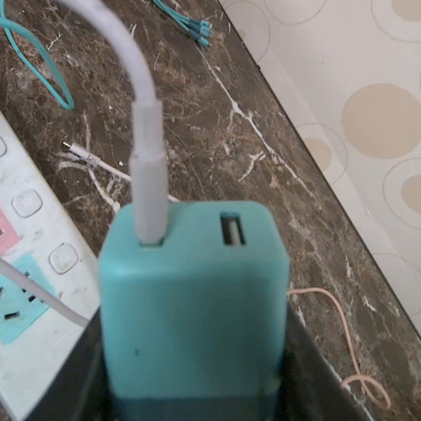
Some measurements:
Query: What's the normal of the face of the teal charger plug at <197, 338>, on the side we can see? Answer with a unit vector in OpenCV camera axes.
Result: x=0.07, y=0.38, z=-0.92
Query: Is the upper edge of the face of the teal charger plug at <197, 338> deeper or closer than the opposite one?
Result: closer
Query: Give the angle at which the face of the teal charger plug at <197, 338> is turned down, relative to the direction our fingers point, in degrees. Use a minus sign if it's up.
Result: -17
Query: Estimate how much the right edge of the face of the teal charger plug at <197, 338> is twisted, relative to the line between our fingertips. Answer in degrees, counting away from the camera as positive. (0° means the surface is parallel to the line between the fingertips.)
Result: 1
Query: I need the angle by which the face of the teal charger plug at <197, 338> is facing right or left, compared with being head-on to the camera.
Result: right by 2 deg
